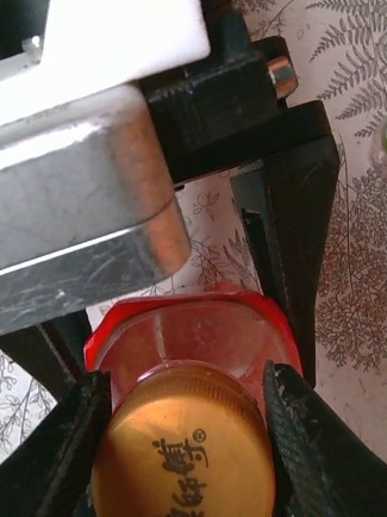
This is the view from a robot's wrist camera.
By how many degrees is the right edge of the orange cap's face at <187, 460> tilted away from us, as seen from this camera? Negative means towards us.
-4
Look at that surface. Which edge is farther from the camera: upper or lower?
lower
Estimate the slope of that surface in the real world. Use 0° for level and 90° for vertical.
15 degrees
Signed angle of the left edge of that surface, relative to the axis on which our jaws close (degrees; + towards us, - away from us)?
-4
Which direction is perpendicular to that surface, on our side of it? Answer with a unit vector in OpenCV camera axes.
x=-0.04, y=0.09, z=-0.99
